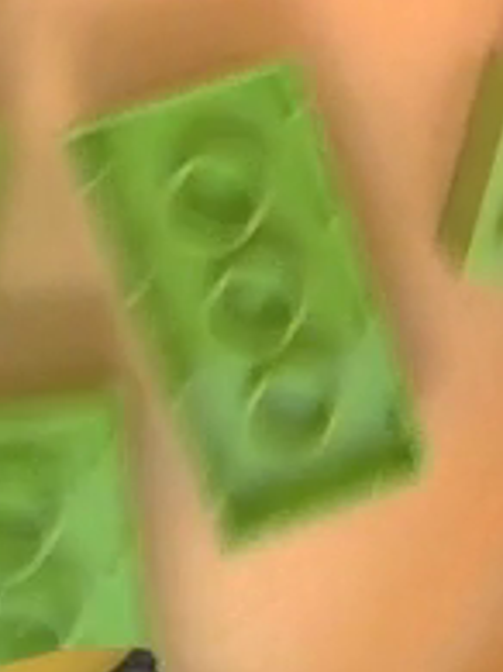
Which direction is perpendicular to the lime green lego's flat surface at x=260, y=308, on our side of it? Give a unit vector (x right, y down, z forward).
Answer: (0.02, 0.22, -0.98)
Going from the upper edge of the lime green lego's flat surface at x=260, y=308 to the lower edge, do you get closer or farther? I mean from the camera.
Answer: farther
